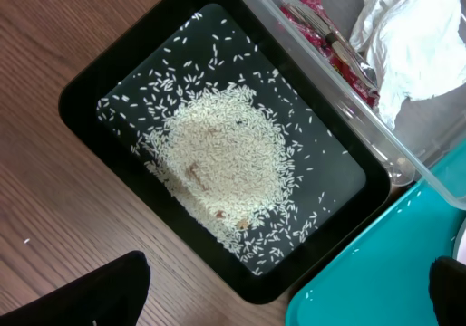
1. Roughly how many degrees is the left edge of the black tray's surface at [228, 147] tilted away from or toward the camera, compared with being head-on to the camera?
7° away from the camera
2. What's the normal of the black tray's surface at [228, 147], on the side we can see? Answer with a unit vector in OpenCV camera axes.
(-0.11, 0.11, -0.99)
